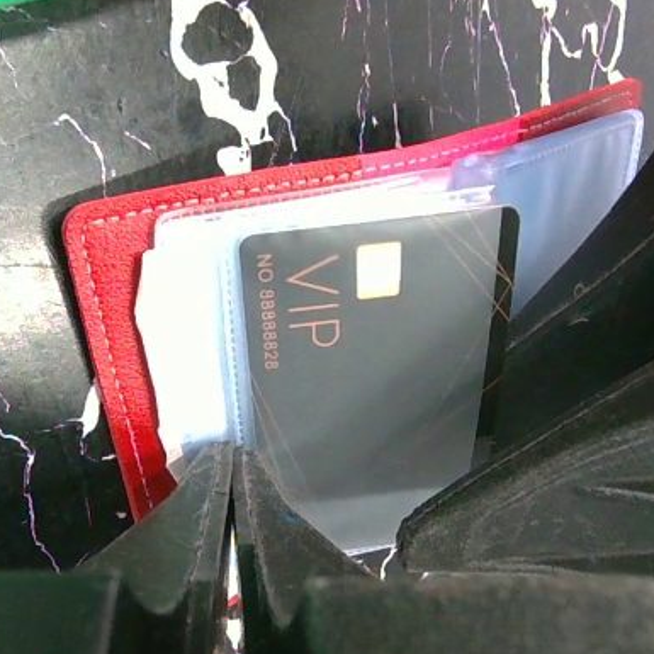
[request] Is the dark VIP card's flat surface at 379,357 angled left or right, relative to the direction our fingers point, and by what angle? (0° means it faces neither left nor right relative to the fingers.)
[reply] right by 7 degrees
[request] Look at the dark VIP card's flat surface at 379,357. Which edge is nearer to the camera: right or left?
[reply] the left edge
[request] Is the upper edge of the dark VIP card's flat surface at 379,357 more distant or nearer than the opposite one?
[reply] nearer
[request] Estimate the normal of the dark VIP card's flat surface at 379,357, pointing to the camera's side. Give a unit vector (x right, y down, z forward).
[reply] (0.22, 0.44, -0.87)
